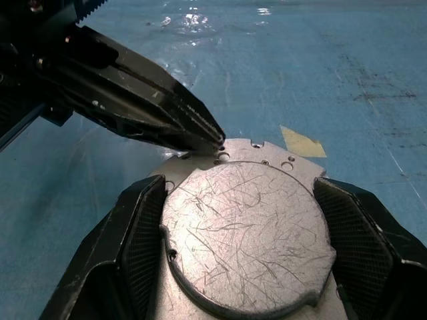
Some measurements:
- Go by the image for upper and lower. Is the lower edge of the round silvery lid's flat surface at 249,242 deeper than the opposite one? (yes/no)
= no
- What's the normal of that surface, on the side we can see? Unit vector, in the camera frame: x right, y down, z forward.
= x=0.00, y=-0.70, z=-0.72
